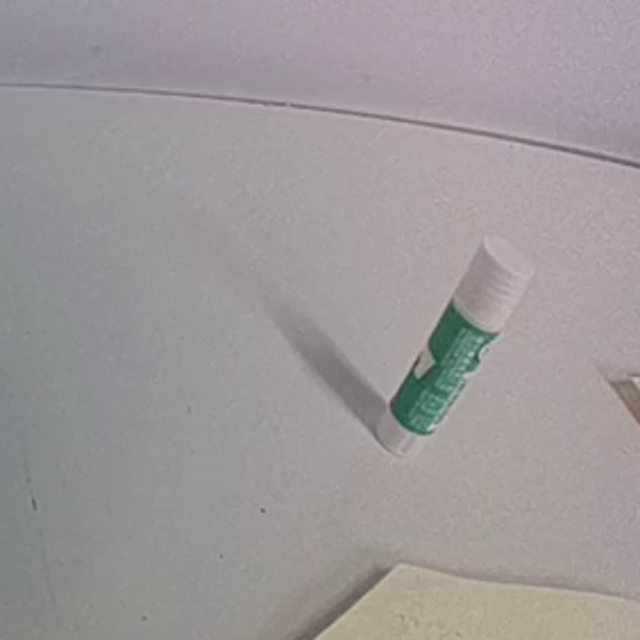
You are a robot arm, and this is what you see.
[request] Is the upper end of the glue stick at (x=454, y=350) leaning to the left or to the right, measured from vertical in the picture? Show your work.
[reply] Ends: upper (x=514, y=246); lower (x=389, y=449)
Result: To the right
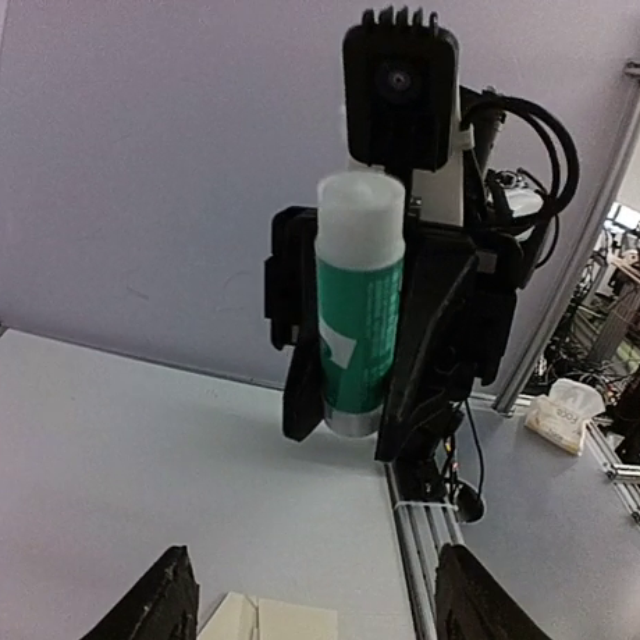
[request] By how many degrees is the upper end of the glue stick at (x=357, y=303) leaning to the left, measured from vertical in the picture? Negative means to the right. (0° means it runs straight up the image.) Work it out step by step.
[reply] Ends: upper (x=365, y=172); lower (x=347, y=435)
Result: -4
